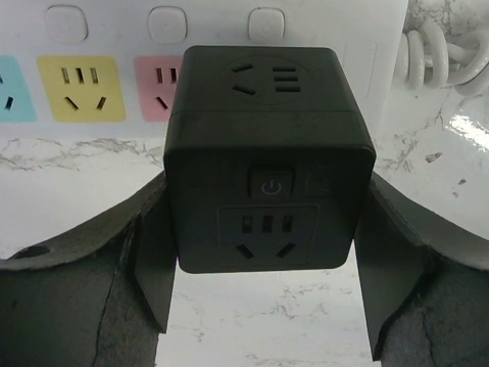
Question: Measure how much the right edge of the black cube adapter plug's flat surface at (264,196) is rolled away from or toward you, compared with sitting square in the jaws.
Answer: Away from me by 4°.

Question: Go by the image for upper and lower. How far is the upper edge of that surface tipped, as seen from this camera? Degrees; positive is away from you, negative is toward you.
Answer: -45

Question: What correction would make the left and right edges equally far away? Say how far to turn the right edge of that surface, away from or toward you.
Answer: Turn it toward me by 4°.

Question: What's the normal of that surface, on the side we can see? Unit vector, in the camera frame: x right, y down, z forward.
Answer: x=0.01, y=0.69, z=-0.73

